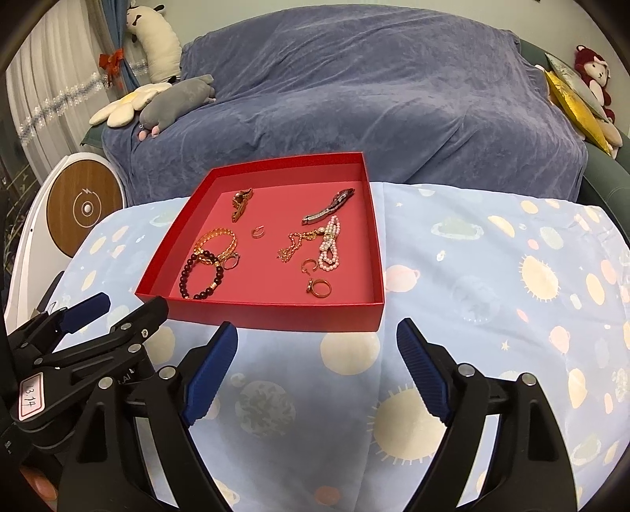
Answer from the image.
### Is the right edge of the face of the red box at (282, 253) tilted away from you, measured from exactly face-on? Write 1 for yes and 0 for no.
0

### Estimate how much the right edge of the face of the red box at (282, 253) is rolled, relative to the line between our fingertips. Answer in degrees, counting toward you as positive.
7

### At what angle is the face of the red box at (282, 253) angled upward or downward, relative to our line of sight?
Upward by 42°

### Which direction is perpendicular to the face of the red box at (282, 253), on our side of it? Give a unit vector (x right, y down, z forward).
x=-0.12, y=-0.64, z=-0.75

